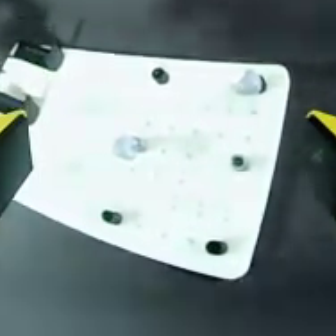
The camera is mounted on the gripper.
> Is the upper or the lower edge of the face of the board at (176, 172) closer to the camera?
The lower edge
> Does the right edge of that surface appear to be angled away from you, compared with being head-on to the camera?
Nope
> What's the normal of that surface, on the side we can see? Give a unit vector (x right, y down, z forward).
(-0.38, -0.25, -0.89)
